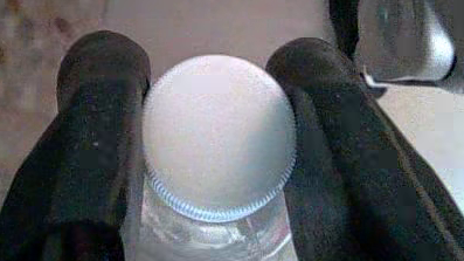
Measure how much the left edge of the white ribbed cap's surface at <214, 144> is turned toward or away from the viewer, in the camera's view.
6° toward.
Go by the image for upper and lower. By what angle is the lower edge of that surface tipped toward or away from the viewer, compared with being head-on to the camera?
0°.
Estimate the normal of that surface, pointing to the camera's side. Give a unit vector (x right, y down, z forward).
x=0.13, y=-0.02, z=-0.99
